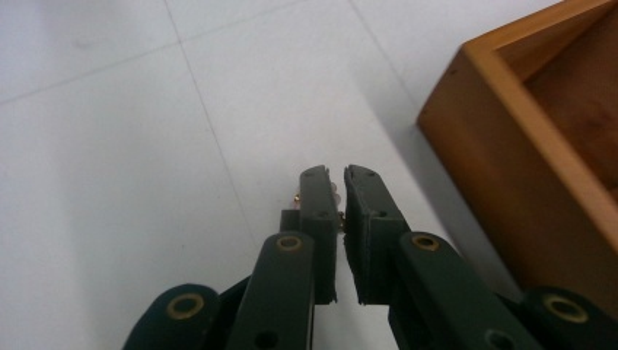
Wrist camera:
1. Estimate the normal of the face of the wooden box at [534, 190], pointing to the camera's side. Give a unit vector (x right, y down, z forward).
(-0.91, 0.41, -0.10)
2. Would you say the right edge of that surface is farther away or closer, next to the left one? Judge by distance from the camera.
closer
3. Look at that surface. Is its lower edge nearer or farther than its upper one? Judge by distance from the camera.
farther
